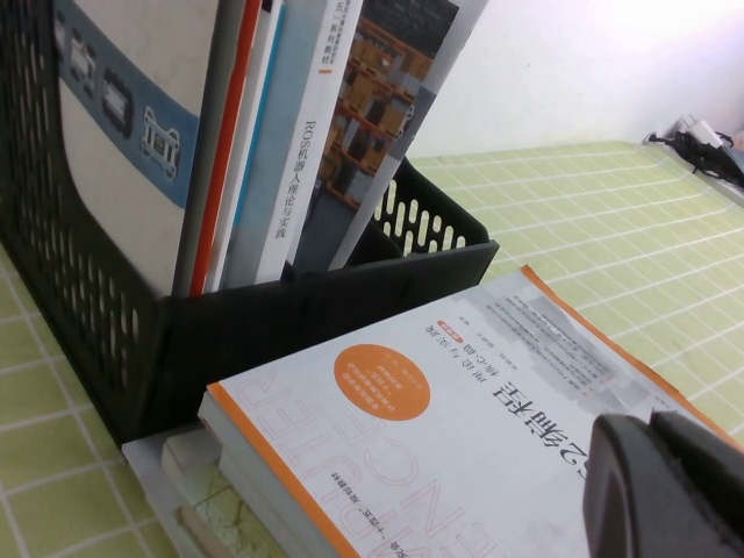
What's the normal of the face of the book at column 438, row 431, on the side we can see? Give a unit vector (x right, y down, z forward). [0.31, -0.77, -0.55]
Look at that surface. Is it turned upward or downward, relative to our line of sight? upward
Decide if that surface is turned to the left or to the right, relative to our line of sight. to the right
